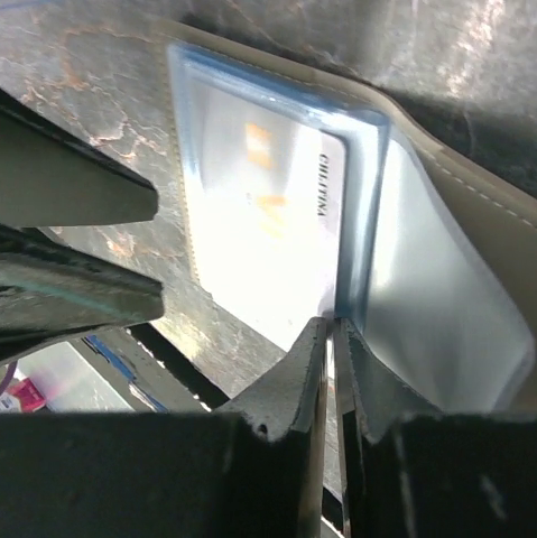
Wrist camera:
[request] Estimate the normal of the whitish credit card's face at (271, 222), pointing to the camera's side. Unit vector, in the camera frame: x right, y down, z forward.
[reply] [-0.74, 0.44, -0.50]
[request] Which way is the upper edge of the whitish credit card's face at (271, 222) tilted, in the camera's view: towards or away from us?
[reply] towards us
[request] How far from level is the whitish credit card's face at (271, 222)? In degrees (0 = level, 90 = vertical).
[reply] 5°
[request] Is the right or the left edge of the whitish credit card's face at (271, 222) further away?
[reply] the left edge
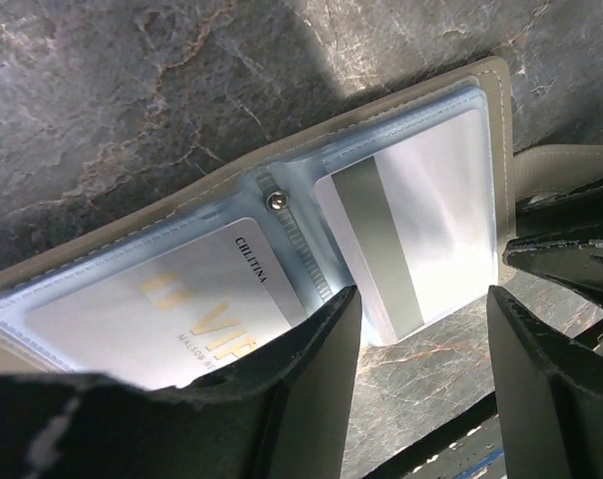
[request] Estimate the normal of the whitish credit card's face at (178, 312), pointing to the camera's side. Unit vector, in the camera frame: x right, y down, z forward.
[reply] [0.24, 0.51, -0.83]
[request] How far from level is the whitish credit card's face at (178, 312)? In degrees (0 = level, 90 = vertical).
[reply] 5°
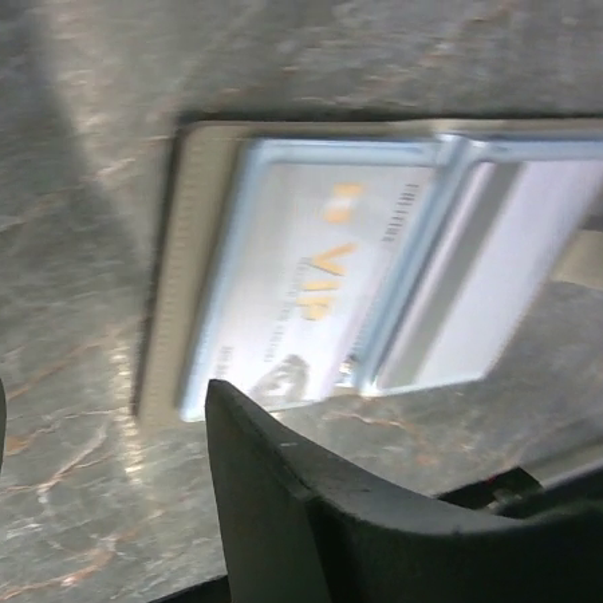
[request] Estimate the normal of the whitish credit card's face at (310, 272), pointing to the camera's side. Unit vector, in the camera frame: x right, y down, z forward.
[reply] [0.55, 0.55, -0.64]
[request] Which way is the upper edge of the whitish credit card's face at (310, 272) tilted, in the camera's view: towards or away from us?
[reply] towards us
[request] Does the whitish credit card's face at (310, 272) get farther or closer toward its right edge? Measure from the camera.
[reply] farther
